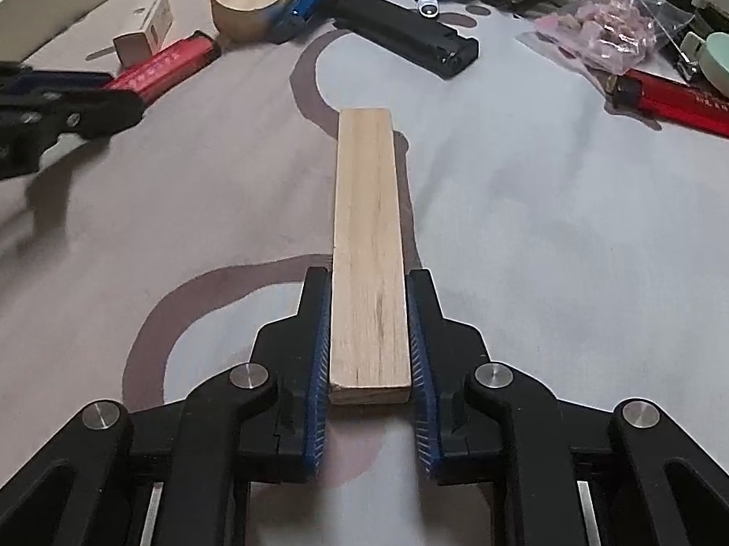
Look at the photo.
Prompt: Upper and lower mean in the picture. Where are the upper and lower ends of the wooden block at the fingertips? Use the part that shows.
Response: (364,108) and (368,404)

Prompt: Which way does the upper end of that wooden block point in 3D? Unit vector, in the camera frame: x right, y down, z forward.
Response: (-0.01, -0.84, 0.55)

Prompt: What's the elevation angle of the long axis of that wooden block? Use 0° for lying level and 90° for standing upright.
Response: 0°

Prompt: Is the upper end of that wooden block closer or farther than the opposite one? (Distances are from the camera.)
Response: farther

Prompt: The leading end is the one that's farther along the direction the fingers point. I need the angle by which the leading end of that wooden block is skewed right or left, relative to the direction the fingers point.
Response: left by 1°

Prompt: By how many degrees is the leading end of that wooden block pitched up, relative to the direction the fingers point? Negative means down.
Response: 29

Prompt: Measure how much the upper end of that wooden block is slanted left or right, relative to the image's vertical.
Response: left by 1°

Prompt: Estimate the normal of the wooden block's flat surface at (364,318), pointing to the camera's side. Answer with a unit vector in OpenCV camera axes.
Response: (-0.05, -0.51, -0.86)

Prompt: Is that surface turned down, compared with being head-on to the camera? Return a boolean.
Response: false

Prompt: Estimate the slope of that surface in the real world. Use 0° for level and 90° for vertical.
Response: 2°

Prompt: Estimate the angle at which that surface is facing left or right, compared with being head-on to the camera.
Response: left by 3°

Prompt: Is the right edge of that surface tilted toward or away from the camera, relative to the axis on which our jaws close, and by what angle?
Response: toward by 2°

